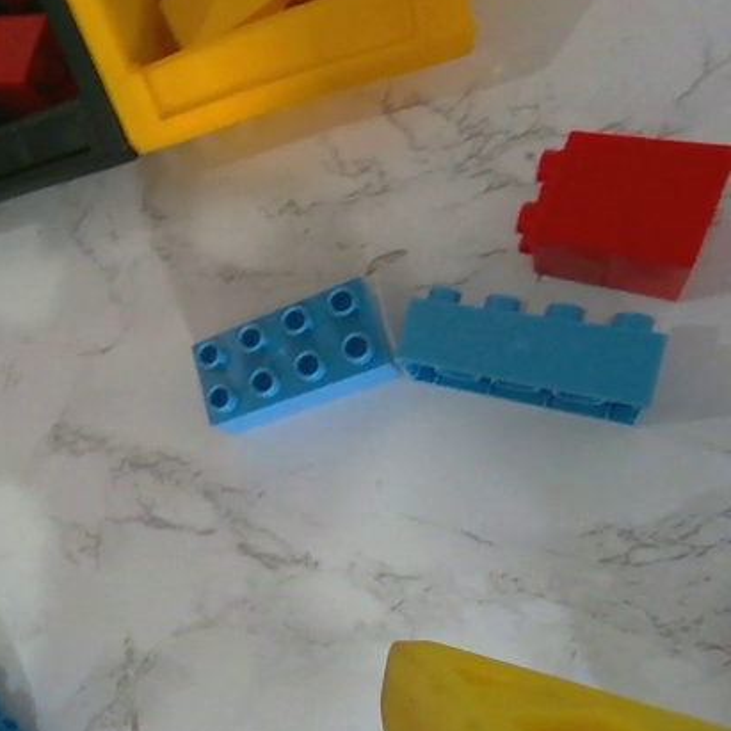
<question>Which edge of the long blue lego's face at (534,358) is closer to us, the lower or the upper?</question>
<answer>Lower</answer>
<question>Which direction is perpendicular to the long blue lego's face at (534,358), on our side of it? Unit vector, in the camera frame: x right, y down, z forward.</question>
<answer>(-0.22, -0.23, -0.95)</answer>
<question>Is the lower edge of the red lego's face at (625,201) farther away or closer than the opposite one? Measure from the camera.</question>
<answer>Closer</answer>
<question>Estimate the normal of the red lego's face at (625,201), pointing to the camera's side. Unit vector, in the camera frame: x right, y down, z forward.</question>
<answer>(-0.24, -0.18, -0.95)</answer>
